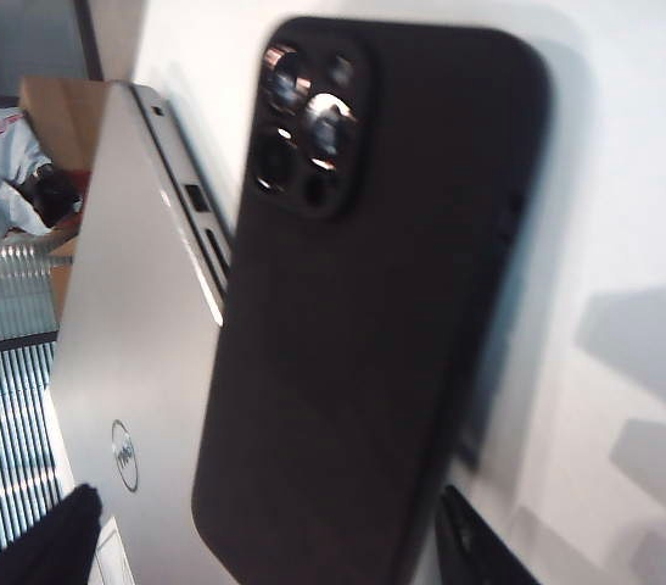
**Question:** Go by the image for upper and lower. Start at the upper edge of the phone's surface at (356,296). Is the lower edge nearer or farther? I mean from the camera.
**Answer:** Farther

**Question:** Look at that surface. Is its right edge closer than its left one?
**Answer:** Yep

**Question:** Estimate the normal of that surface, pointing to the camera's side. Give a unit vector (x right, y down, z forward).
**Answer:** [-0.67, 0.11, -0.73]

